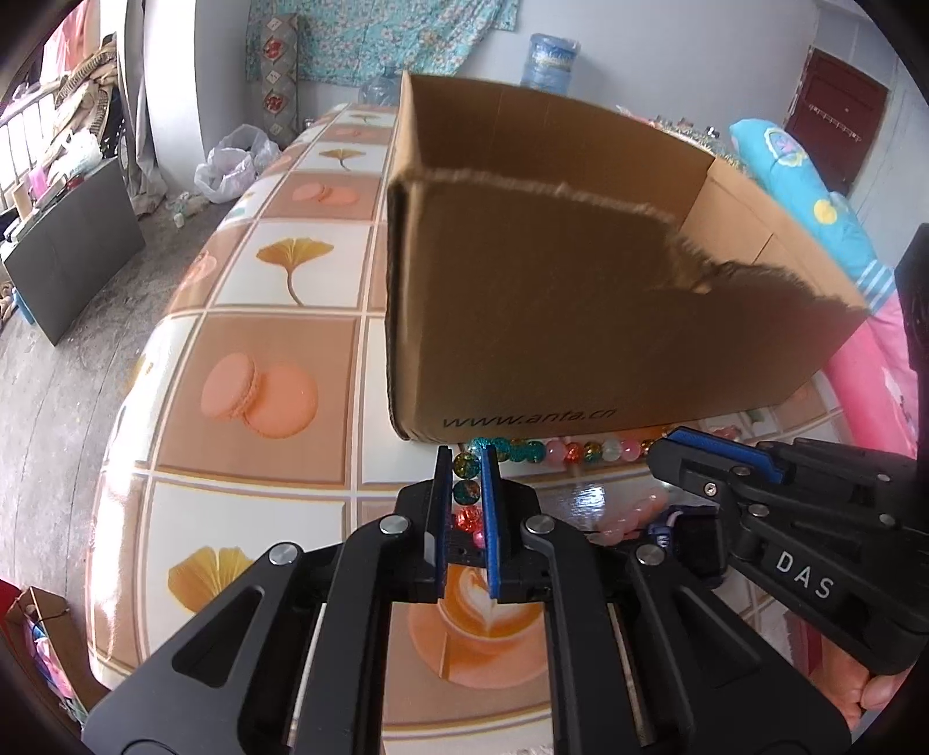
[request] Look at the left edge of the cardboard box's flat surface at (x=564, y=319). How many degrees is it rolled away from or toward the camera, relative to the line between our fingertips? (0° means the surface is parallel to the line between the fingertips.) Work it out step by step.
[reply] Normal (right, down, forward): [0.11, 0.83, -0.54]
Line between the fingertips: [1.00, 0.01, 0.01]
Result: toward by 6 degrees
